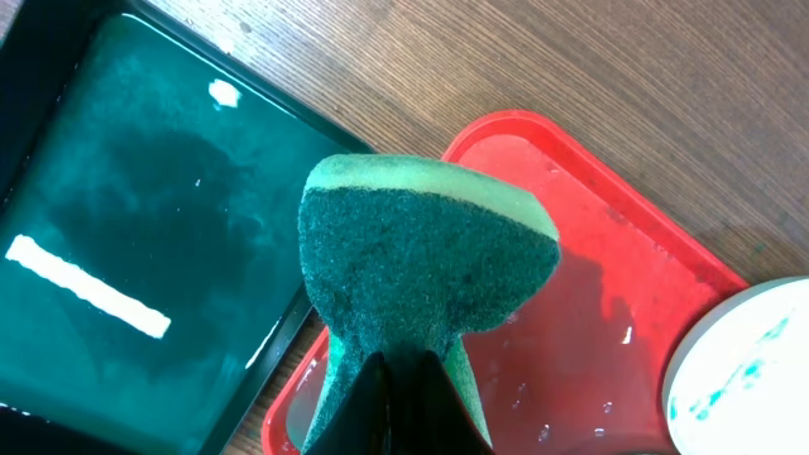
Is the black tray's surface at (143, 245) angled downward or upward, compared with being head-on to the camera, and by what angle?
15° down

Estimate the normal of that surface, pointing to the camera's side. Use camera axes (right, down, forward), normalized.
[0.14, 0.20, -0.97]

